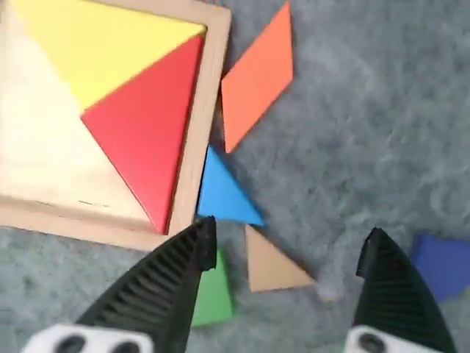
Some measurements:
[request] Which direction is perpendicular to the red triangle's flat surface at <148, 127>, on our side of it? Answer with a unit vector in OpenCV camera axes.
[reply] x=0.00, y=0.06, z=-1.00
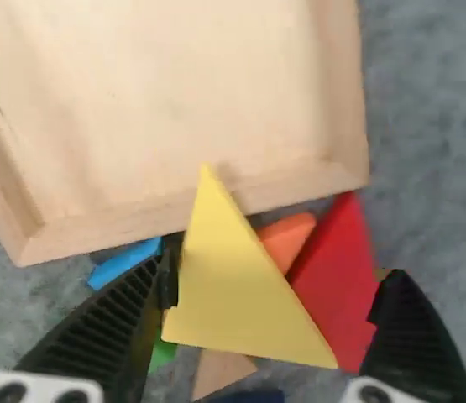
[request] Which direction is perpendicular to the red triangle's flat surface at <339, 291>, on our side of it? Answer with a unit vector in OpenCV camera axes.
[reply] x=0.19, y=0.37, z=-0.91
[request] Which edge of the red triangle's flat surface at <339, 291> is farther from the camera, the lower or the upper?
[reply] The lower edge.
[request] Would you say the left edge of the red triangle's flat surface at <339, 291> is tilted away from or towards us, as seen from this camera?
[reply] Towards us.
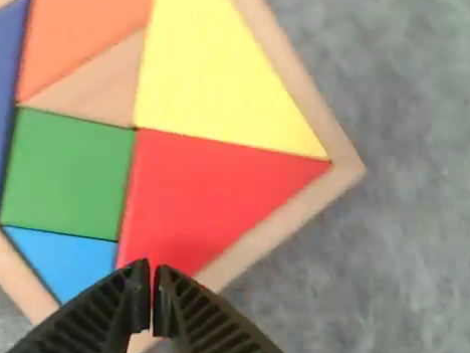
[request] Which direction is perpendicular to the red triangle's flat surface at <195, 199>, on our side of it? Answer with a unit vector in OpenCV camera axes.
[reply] x=0.31, y=-0.05, z=-0.95
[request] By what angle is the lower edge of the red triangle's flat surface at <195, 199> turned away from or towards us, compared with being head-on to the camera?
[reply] 0°.
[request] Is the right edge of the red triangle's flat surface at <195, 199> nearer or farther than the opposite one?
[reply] Farther.
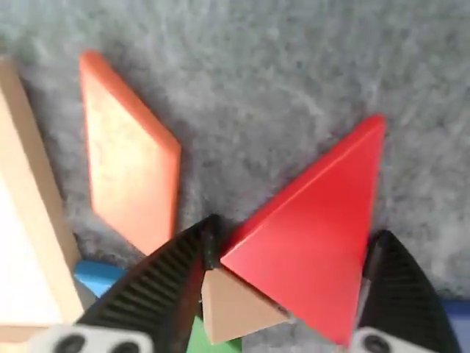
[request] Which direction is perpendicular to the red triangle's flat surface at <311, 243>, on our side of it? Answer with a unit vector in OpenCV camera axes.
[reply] x=-0.01, y=0.41, z=-0.91
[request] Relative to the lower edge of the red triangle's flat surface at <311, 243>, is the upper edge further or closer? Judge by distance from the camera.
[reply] Closer.
